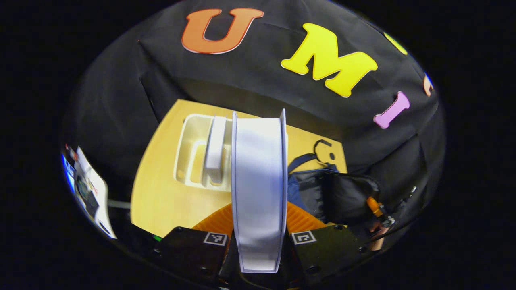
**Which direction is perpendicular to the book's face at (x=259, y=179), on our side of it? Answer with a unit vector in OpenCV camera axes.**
[0.01, -0.21, -0.98]

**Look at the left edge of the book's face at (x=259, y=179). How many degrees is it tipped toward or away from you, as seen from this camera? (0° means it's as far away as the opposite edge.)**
Toward by 1°.

